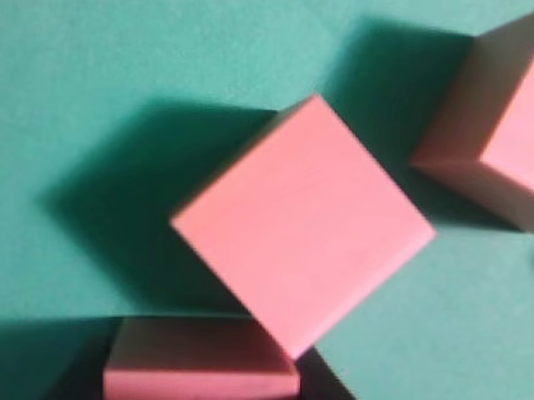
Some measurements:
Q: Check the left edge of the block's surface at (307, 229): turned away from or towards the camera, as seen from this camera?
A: towards
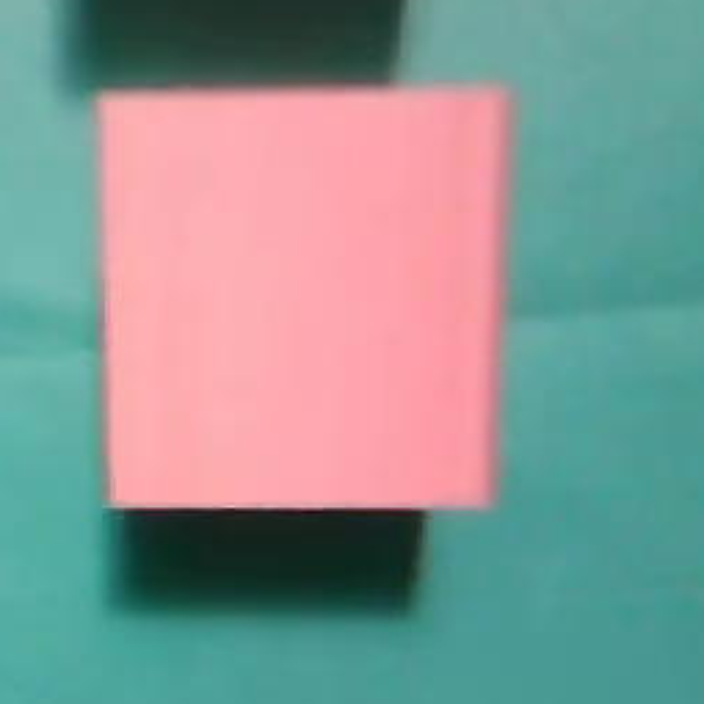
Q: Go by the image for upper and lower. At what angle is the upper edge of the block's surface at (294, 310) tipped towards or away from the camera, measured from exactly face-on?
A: 2 degrees towards
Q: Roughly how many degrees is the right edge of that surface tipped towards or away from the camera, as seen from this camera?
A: 4 degrees away
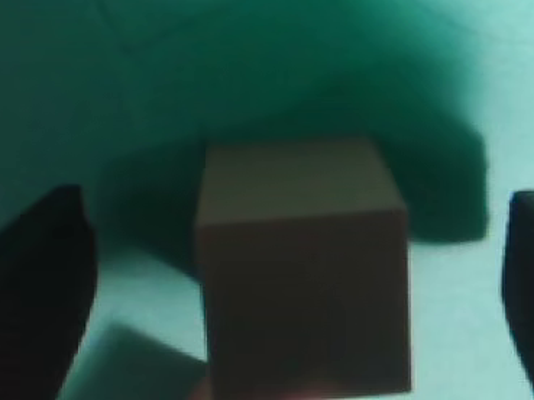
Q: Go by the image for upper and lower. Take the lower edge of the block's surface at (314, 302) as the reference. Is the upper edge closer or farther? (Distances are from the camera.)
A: closer
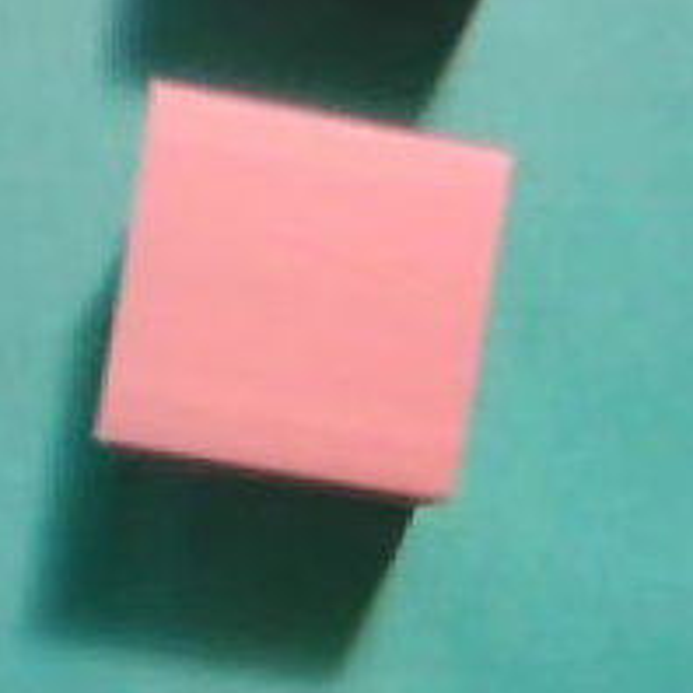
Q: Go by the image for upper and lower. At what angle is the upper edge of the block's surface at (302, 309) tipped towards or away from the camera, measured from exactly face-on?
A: 7 degrees away
